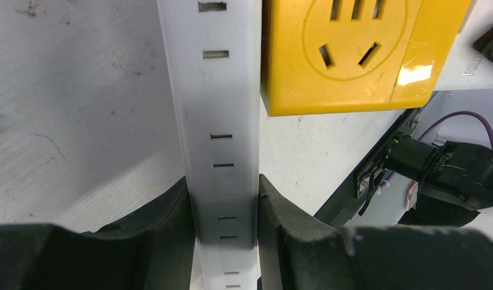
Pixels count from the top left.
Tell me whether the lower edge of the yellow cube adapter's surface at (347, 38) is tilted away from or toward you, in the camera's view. Away
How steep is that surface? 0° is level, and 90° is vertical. 38 degrees
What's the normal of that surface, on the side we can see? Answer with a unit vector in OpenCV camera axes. [0.05, 0.51, -0.86]
